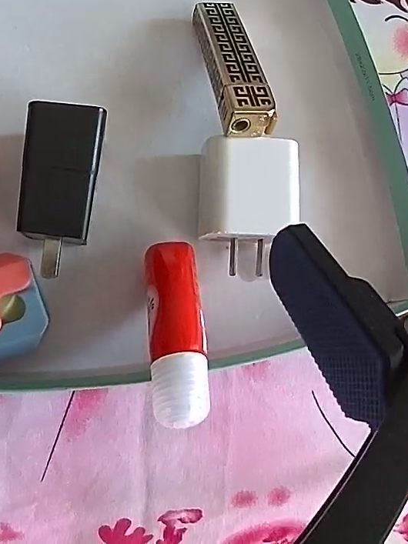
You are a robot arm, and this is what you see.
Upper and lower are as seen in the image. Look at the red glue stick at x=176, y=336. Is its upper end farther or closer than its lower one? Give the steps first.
Ends: upper x=170, y=241; lower x=178, y=429
Axis, lower to upper (right, down, forward): x=-0.11, y=-0.87, z=0.49
Result: farther
